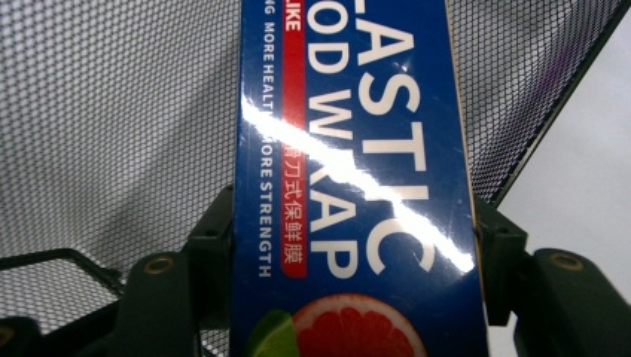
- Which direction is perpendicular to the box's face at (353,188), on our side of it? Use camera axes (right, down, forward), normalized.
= x=-0.02, y=-0.22, z=-0.98
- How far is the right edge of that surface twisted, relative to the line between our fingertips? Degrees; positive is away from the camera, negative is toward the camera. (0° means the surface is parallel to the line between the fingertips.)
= -1
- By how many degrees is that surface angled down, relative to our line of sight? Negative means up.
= -11
